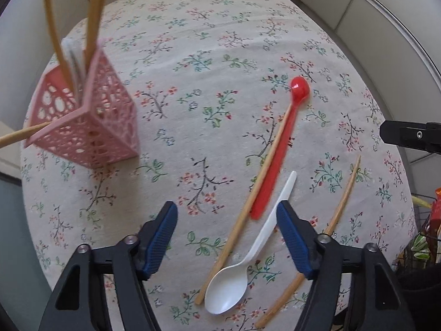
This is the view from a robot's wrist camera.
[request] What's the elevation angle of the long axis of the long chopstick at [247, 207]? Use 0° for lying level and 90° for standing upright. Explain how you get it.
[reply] Ends: upper [290, 104]; lower [195, 304]
Axis, lower to upper (right, down, forward): (0.44, -0.87, 0.21)
Up: (0.02, -0.24, -0.97)
Result: 1 degree
